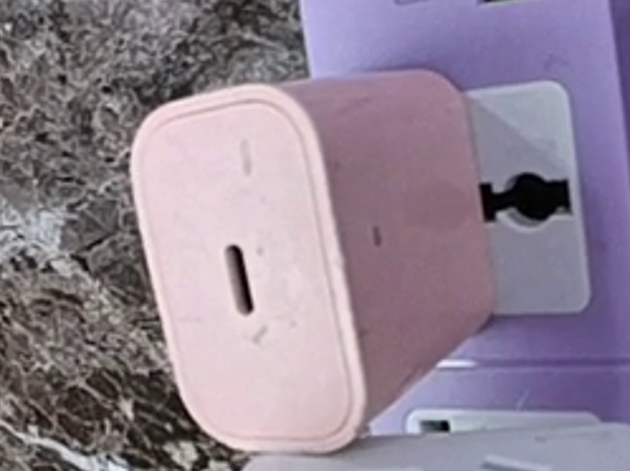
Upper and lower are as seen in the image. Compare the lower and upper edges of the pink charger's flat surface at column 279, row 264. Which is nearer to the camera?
upper
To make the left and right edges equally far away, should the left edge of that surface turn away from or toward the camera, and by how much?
turn it 35° toward the camera
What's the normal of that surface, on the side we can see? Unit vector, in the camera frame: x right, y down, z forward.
[-0.52, 0.20, -0.83]
